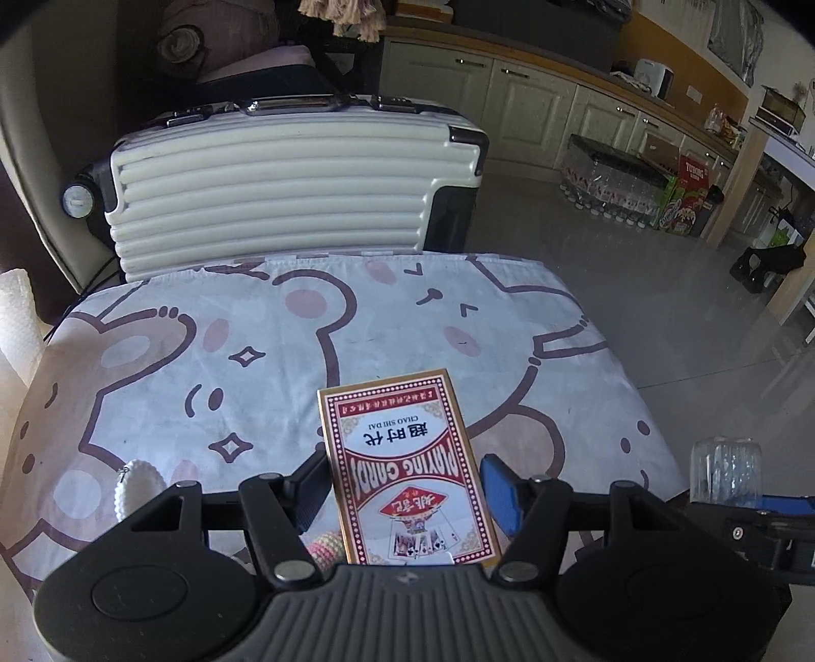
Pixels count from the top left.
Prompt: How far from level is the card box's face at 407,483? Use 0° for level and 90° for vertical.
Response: 17°

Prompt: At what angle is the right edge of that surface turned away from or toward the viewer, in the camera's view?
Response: 2° away from the viewer

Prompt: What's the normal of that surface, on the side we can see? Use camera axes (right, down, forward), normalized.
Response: x=0.03, y=-0.49, z=-0.87

